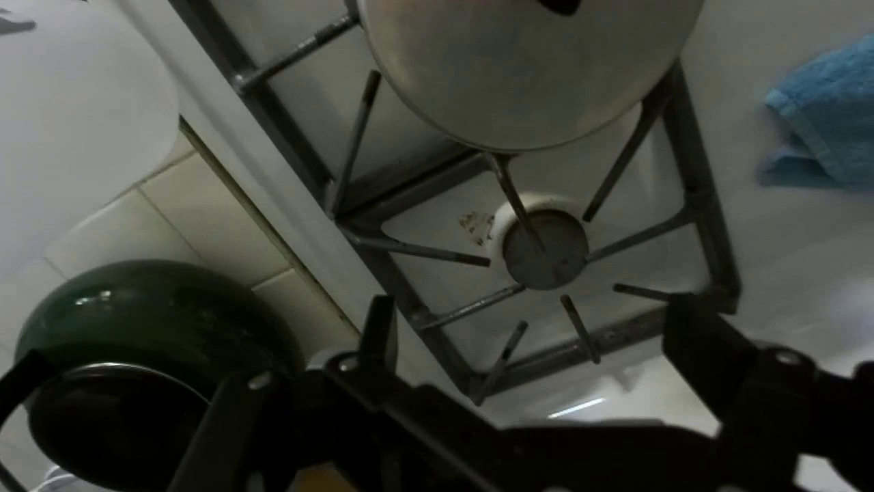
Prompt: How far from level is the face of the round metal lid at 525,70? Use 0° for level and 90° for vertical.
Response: 4 degrees

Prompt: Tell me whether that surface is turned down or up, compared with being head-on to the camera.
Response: down

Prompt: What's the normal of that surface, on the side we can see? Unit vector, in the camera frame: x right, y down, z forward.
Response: [0.06, 0.53, -0.85]

